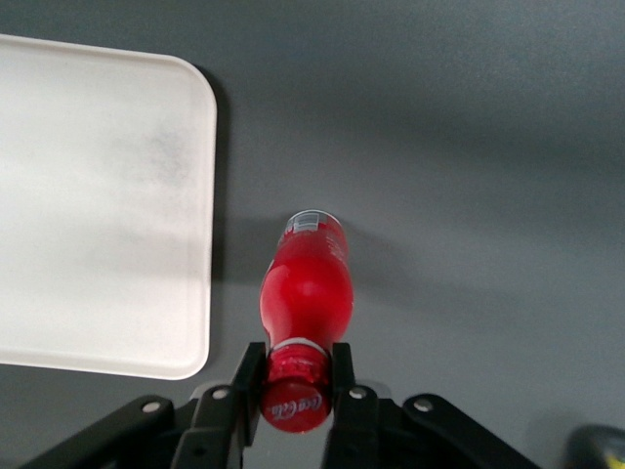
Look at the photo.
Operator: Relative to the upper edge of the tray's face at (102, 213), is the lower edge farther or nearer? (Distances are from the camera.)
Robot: farther
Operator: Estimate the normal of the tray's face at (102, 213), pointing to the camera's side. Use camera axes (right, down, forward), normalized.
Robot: x=-0.02, y=0.29, z=-0.96
